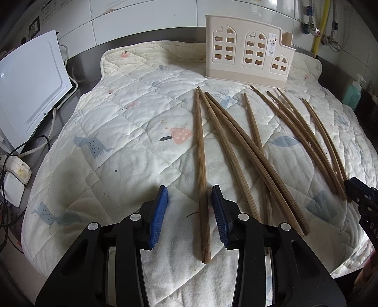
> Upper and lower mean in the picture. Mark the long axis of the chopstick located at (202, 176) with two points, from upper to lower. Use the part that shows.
(196, 89) and (205, 263)
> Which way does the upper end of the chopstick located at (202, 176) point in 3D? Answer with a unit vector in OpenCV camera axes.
(0.00, -0.79, 0.62)
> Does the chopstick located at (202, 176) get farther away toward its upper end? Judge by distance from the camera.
yes
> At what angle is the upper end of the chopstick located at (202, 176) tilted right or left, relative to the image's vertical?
left by 3 degrees
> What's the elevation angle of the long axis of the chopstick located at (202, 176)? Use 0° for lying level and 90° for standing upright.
0 degrees
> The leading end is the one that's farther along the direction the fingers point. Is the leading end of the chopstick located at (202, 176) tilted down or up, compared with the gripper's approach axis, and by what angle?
up by 36 degrees
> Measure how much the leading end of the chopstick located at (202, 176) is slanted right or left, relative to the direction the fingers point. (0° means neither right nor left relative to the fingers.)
0 degrees
